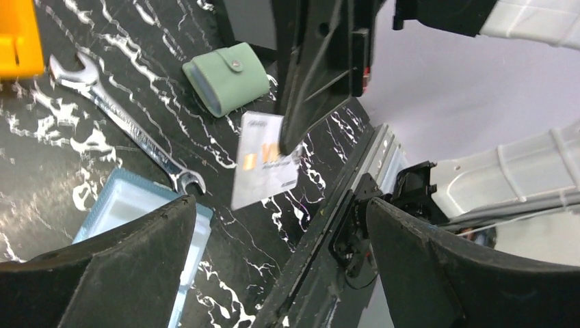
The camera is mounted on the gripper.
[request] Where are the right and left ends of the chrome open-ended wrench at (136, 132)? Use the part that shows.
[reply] (200, 196) and (56, 52)
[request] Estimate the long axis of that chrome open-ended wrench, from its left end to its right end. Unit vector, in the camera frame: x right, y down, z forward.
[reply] [0.62, 0.73, 0.28]
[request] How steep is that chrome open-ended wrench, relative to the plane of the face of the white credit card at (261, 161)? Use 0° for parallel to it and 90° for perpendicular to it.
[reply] 36 deg
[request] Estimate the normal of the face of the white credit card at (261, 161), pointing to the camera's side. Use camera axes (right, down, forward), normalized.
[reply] [0.88, 0.21, -0.42]
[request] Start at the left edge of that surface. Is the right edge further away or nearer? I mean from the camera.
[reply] Further away
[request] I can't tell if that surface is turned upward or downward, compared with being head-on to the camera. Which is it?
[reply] Down
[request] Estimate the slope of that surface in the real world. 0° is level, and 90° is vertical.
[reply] 35 deg
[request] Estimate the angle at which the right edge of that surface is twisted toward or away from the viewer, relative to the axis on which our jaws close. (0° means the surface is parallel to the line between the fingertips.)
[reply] Away by 61 deg
